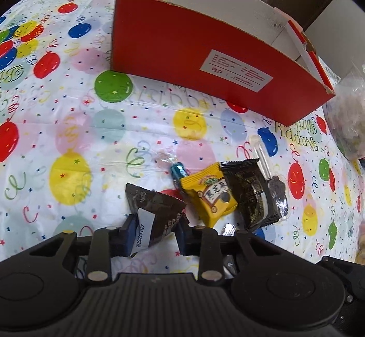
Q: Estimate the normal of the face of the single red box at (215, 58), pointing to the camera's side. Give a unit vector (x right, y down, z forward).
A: (-0.12, 0.95, -0.28)
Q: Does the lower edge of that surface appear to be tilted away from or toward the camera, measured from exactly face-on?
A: away
